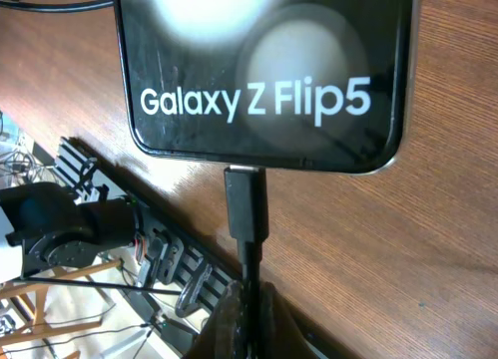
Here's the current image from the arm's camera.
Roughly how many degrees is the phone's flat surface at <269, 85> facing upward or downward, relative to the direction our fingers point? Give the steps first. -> Normal (right, down, forward): (-0.49, 0.25, -0.84)
Fingers: (0.03, -0.42, 0.91)
Result: Up by 8°.
